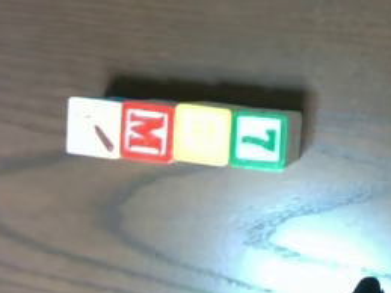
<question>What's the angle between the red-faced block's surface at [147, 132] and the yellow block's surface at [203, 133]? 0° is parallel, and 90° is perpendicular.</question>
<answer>1°</answer>
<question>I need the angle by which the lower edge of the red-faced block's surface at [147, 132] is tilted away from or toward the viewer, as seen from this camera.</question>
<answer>5° away from the viewer</answer>
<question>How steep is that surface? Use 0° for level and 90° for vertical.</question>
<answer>0°</answer>
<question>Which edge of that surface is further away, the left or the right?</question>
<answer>the left edge</answer>
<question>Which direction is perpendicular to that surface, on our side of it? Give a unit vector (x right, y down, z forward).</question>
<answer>x=-0.44, y=0.11, z=-0.89</answer>
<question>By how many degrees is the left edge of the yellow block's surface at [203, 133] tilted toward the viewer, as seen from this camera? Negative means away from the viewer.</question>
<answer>-26</answer>
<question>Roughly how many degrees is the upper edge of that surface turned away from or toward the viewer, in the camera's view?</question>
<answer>4° toward the viewer</answer>
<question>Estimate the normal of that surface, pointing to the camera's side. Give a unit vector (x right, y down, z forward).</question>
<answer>x=-0.45, y=0.09, z=-0.89</answer>
